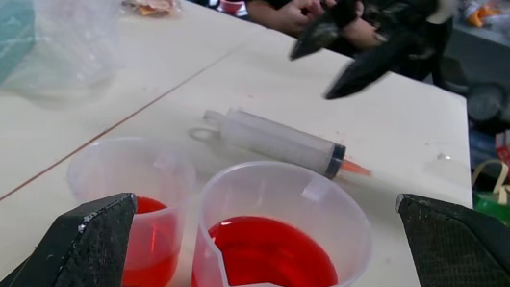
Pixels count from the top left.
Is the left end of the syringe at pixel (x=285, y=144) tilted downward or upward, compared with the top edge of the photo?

up

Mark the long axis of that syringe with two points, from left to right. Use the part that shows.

(x=204, y=116) and (x=370, y=173)

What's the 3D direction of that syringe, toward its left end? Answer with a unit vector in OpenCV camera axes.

x=-0.93, y=-0.32, z=0.18

